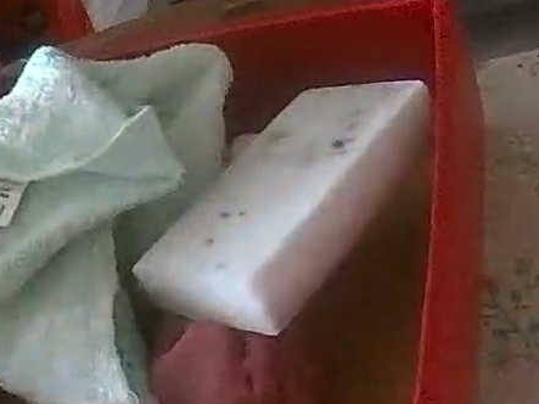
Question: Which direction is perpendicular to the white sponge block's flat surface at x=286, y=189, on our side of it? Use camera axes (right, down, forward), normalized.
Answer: (-0.47, -0.76, -0.45)

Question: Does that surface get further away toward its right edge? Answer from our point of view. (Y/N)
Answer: N

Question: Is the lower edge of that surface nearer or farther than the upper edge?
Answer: Nearer

